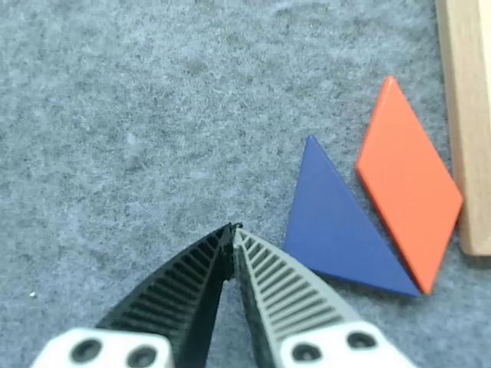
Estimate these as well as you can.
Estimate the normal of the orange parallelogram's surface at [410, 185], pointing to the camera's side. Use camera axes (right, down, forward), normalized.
(-0.15, -0.06, -0.99)

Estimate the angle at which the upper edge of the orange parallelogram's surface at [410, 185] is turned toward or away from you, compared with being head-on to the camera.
3° away from me

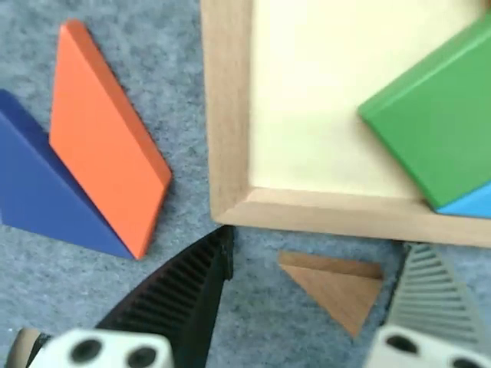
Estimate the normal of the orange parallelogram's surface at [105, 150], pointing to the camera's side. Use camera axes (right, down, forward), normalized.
(-0.13, 0.52, -0.85)

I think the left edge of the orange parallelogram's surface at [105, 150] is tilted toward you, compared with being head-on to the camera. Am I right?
no

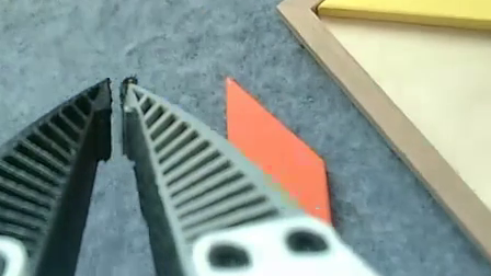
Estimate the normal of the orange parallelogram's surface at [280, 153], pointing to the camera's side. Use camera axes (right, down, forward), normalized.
(-0.14, -0.14, -0.98)

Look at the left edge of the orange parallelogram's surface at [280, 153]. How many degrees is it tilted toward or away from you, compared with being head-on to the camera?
5° away from me

